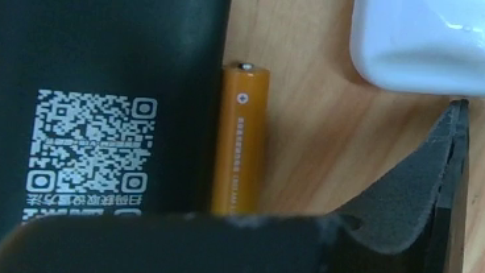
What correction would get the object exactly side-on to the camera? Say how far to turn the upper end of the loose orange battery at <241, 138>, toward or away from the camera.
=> turn it away from the camera by 15°
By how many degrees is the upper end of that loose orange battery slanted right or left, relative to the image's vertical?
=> right by 5°
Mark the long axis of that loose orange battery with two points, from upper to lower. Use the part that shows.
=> <248, 63> and <234, 215>
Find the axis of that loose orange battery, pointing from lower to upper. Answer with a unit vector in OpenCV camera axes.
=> (0.05, -0.96, -0.26)
